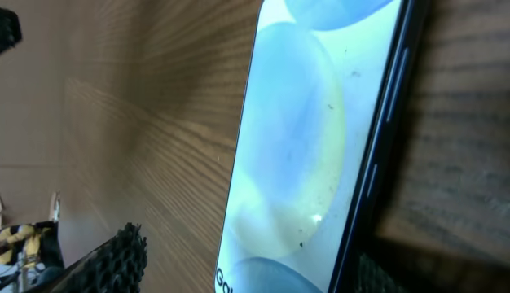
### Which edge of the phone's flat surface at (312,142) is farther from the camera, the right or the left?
Left

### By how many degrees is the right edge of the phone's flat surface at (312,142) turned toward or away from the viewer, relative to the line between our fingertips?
48 degrees toward

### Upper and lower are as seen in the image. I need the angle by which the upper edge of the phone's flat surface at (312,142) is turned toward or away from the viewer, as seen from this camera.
2 degrees away

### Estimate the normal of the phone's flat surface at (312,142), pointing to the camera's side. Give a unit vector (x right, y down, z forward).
x=-0.73, y=-0.02, z=-0.69

